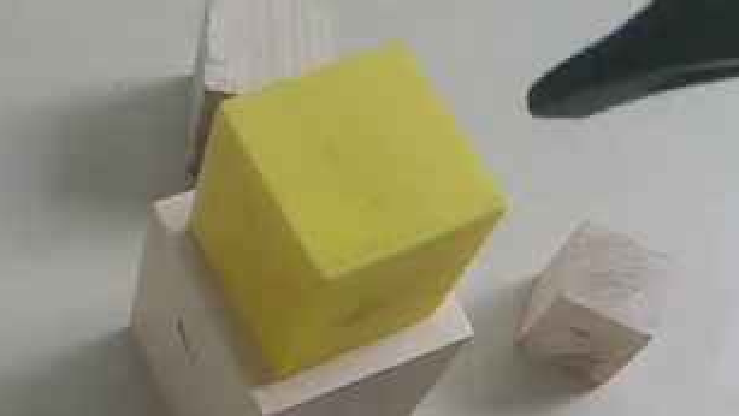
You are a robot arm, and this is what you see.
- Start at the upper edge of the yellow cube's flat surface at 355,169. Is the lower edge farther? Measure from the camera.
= no
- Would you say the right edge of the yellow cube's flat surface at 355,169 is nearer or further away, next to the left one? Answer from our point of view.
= further away
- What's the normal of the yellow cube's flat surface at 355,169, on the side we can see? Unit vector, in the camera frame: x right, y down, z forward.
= [0.27, -0.52, -0.81]
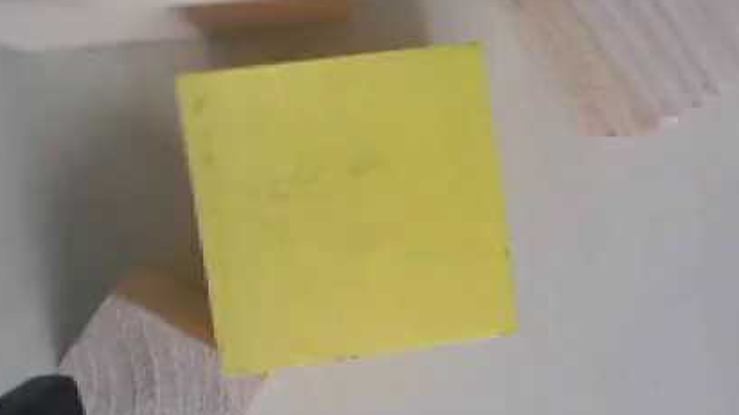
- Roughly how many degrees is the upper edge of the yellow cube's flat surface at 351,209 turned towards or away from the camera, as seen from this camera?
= towards the camera by 4°
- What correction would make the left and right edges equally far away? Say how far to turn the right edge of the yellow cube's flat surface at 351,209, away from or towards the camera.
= turn it towards the camera by 3°
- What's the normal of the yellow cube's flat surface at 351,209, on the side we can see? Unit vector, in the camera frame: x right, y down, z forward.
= [0.08, 0.06, -0.99]
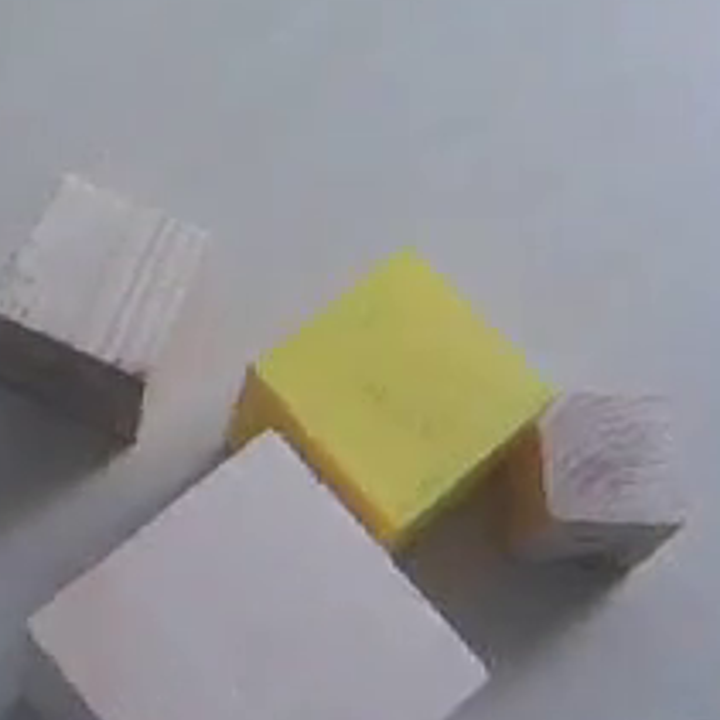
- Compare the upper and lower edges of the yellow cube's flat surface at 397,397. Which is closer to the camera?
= the lower edge
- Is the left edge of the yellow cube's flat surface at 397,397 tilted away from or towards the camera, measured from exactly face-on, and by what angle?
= towards the camera by 14°
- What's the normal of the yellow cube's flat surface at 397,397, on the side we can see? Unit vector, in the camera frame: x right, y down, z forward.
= [0.21, -0.38, -0.90]
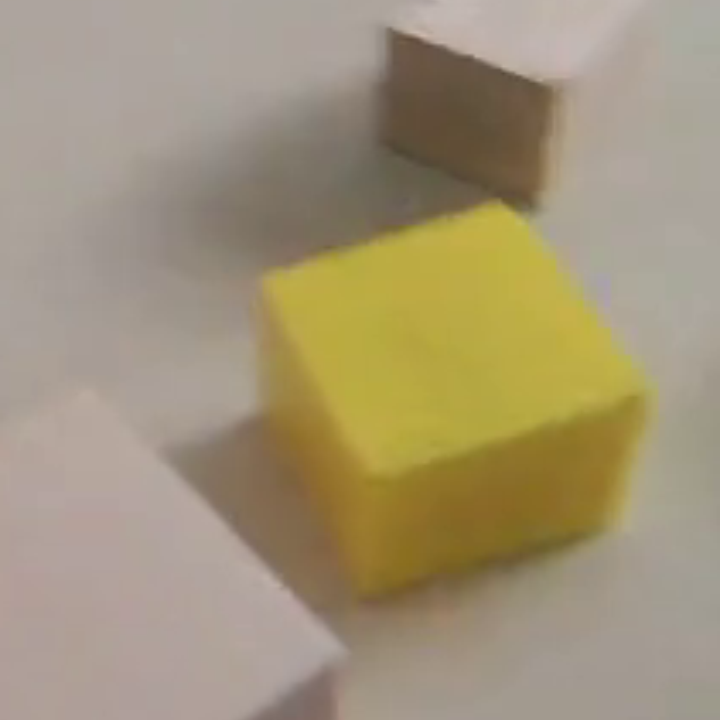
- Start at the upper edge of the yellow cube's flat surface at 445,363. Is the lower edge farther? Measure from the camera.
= no
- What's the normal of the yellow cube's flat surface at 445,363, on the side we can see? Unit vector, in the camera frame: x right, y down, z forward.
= [0.00, -0.59, -0.81]
